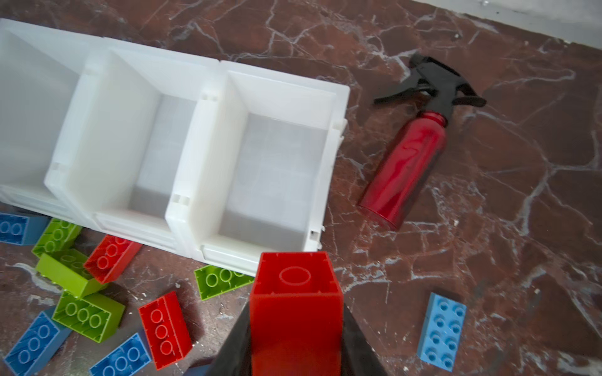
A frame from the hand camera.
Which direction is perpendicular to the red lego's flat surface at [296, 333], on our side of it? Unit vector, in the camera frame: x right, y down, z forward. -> x=0.02, y=0.16, z=-0.99
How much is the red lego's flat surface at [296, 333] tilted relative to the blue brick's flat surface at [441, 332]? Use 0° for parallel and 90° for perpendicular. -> 18°
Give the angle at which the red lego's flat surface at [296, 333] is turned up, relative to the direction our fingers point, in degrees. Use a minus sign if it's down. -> 17
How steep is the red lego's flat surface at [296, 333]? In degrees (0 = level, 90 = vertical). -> 16°
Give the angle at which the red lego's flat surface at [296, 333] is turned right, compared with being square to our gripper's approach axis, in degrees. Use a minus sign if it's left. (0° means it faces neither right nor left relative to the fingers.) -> -2
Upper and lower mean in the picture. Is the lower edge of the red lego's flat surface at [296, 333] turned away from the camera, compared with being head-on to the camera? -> yes
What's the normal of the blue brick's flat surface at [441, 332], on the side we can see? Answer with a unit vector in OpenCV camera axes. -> x=-0.07, y=-0.14, z=-0.99
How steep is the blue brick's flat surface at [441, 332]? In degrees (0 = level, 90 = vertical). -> 2°
